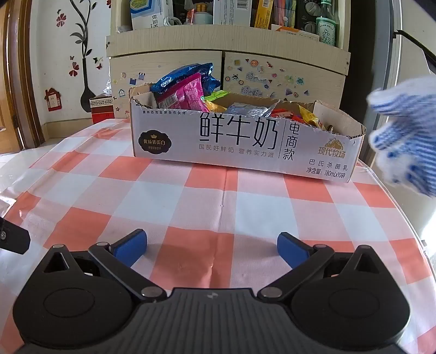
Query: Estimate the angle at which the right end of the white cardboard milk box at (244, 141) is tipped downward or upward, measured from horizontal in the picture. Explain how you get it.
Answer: Ends: right (360, 164); left (124, 131)
Result: downward by 8°
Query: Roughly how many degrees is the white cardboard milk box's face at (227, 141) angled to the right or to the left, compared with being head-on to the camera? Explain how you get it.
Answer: Normal (right, down, forward): [-0.09, 0.55, -0.83]
Result: to the left by 3°
